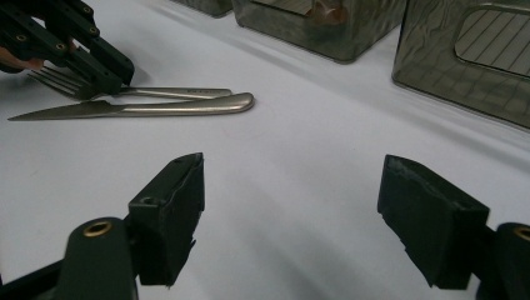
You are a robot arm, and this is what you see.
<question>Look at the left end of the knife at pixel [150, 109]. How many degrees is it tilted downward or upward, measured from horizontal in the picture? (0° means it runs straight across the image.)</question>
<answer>Downward by 2°.</answer>
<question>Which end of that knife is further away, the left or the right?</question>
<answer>The left end.</answer>
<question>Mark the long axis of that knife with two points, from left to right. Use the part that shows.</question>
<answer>[8, 114] and [254, 105]</answer>
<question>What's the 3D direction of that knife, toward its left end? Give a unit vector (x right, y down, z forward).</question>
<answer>[-0.97, -0.01, 0.24]</answer>
